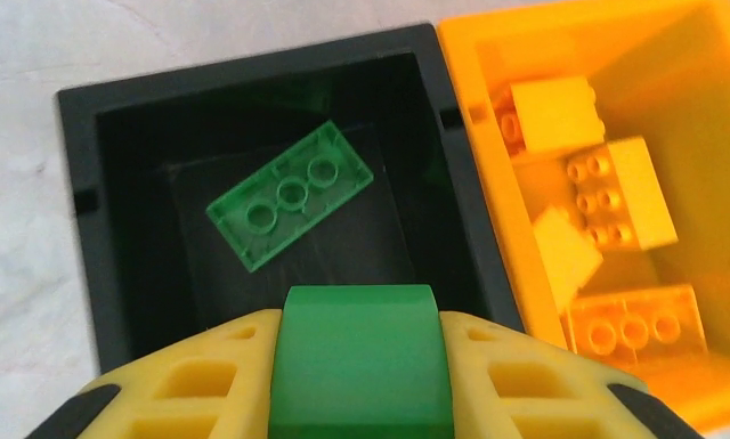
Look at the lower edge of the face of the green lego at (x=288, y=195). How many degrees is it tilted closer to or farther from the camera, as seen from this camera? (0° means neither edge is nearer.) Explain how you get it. Normal (right, down, forward): [0.22, -0.06, -0.97]
Result: 6° closer
